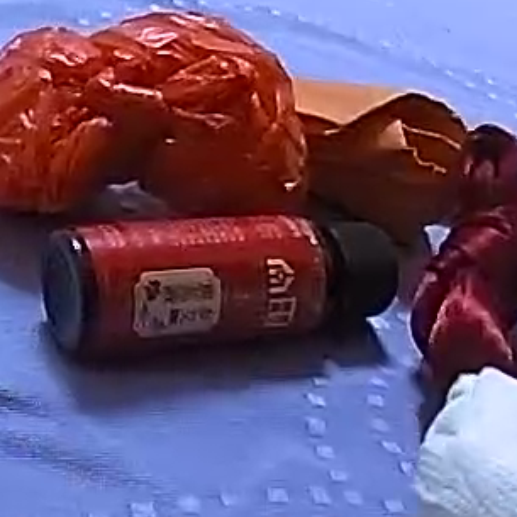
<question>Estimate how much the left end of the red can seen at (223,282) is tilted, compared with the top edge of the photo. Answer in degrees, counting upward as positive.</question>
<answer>-5</answer>
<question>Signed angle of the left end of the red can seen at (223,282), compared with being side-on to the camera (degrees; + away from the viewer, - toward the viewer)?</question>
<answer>-29</answer>
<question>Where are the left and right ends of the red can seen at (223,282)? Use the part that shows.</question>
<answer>(44,301) and (400,267)</answer>
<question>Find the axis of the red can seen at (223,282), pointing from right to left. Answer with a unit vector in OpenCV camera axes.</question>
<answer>[-0.86, 0.09, -0.50]</answer>
